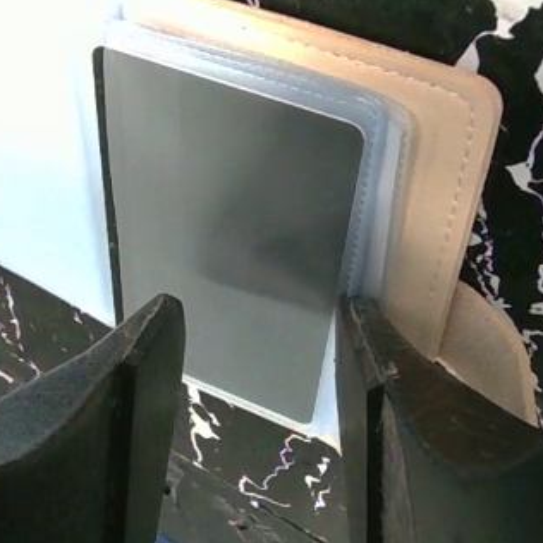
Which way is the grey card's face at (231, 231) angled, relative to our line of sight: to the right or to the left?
left
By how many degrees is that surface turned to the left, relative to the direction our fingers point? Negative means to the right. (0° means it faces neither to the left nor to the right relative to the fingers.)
31
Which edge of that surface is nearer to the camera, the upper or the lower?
upper
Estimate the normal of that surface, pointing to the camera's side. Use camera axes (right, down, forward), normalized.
(-0.51, 0.57, -0.64)
